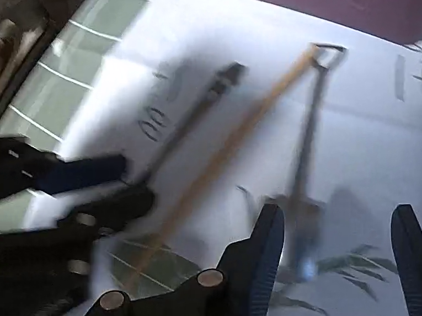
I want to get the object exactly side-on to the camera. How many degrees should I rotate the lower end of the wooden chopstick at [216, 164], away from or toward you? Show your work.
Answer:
Ends: lower [126, 287]; upper [317, 45]
Axis, upper to lower (right, down, forward): [-0.63, 0.77, -0.10]
Result: Turn it 7 deg away from me
